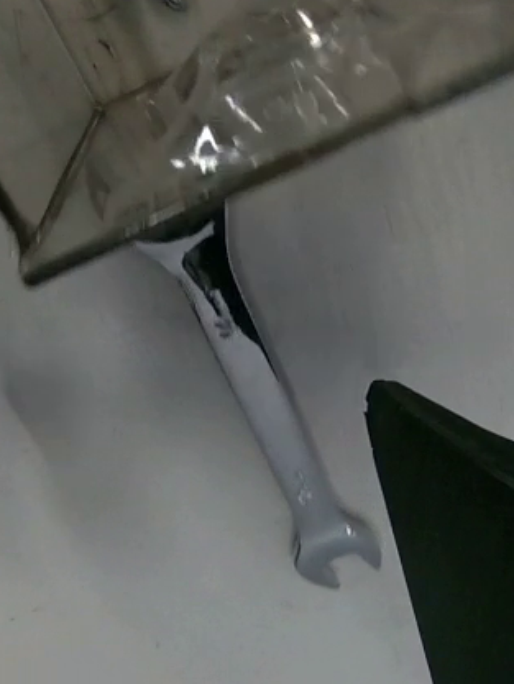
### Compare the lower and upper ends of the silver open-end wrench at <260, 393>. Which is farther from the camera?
lower

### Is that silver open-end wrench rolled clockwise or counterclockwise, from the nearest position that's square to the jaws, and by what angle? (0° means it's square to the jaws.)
CCW by 23 degrees

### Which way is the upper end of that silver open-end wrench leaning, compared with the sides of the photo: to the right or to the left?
left

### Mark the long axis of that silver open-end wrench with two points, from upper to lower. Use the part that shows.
<181, 222> and <348, 581>

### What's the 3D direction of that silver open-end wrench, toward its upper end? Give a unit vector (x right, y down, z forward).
x=-0.33, y=-0.75, z=-0.57

